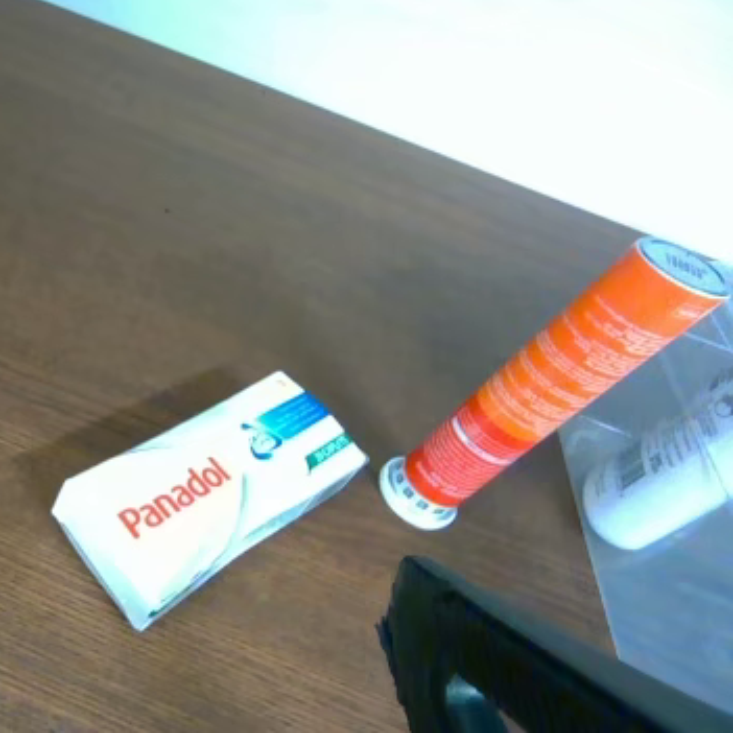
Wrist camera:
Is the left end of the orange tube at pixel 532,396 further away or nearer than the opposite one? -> further away
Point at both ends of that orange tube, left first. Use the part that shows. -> 399,514 and 695,254
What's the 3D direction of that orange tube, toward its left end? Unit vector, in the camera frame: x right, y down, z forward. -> x=-0.48, y=0.65, z=0.59
